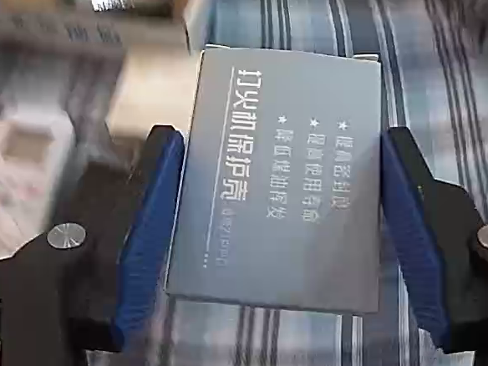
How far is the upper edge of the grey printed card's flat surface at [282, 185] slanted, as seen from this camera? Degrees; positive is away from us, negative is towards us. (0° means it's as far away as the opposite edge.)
15
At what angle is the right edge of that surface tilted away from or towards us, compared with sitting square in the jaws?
0°
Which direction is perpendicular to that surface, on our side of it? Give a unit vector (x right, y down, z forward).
x=-0.06, y=-0.26, z=-0.96
